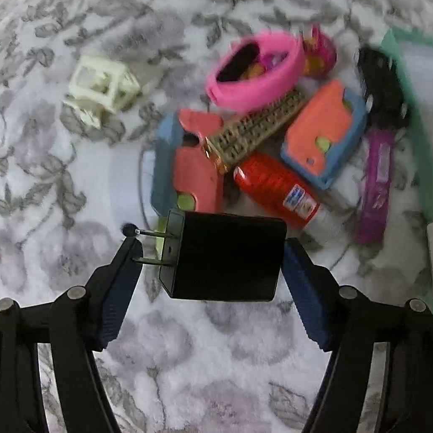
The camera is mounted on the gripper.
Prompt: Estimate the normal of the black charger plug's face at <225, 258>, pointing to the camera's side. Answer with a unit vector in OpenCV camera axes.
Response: [0.23, 0.08, -0.97]

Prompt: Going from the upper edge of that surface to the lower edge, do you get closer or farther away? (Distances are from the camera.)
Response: Farther away.

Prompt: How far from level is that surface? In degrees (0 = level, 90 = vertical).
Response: 21 degrees.

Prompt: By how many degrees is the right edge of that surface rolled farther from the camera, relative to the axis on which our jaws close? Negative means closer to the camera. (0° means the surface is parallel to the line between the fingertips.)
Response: 11

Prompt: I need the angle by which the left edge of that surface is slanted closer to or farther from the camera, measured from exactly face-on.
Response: 16 degrees closer to the camera.

